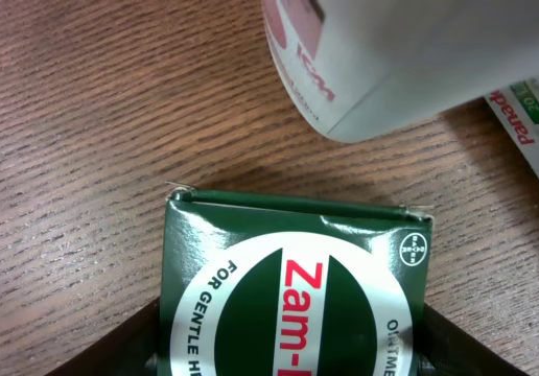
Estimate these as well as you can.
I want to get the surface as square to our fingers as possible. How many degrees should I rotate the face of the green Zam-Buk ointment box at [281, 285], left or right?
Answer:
turn it 3 deg left
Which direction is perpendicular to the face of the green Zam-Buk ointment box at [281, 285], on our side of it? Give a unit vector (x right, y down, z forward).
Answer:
(-0.04, 0.03, -1.00)
